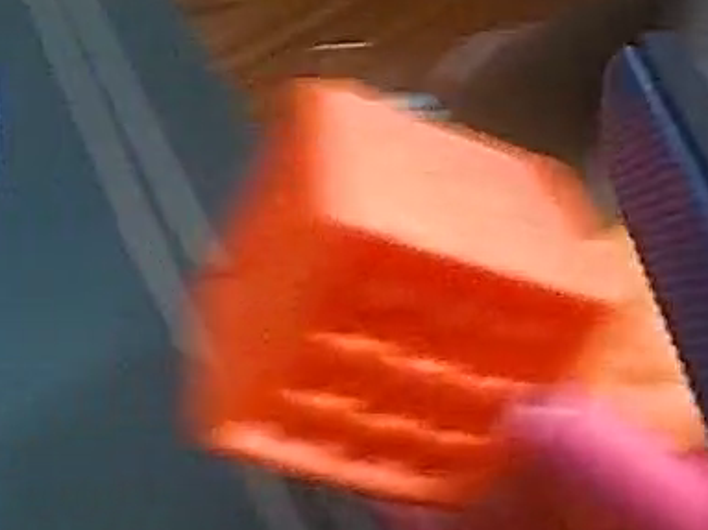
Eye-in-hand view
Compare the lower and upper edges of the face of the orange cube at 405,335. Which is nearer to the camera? upper
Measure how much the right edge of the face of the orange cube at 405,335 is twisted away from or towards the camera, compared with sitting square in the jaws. 1 degree away
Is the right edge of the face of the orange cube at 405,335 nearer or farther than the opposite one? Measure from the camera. farther
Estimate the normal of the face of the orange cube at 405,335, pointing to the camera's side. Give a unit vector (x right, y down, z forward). [0.08, 0.56, -0.82]
